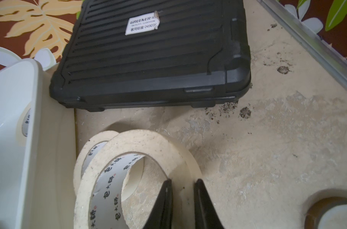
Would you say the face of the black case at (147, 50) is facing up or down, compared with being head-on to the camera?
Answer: Up.
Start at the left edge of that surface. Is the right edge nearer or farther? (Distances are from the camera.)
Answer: Nearer.
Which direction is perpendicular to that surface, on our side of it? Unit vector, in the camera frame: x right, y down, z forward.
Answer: [-0.32, -0.32, -0.89]
